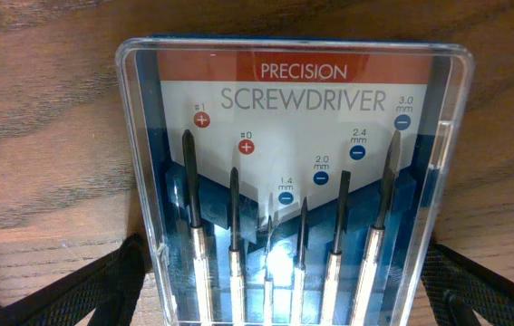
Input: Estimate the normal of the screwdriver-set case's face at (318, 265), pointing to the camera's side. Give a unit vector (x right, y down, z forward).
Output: [-0.08, 0.33, -0.94]
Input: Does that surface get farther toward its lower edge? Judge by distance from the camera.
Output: yes
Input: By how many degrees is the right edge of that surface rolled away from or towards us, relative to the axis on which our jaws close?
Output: 0°
